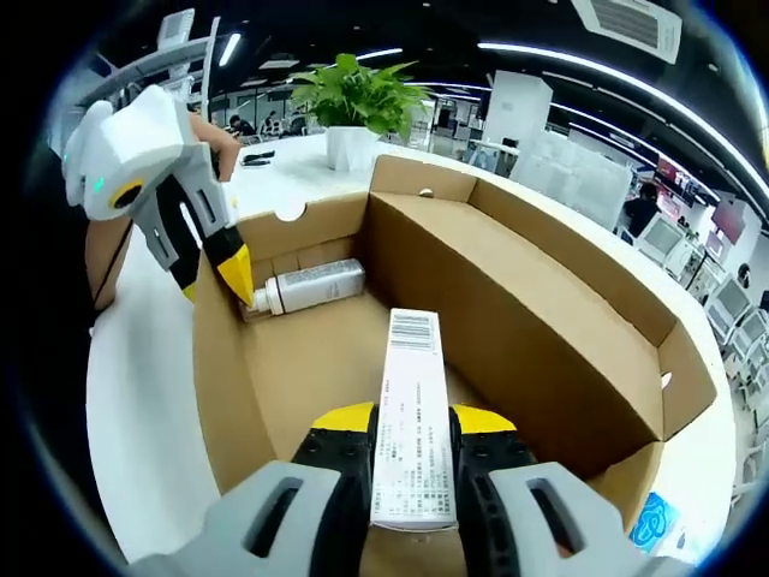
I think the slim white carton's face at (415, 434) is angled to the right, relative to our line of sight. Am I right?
Yep
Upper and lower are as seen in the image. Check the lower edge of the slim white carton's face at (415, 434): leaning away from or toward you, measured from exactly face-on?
Toward me
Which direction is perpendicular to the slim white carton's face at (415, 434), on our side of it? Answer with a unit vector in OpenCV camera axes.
[0.08, -0.86, -0.50]
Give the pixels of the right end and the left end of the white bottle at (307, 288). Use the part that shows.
(364, 272) and (250, 305)
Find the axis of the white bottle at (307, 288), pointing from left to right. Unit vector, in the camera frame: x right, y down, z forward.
[0.90, -0.26, 0.34]
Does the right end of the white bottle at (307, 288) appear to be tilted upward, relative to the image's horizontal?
Yep
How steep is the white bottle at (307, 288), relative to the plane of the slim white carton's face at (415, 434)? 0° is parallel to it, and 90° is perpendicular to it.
7 degrees
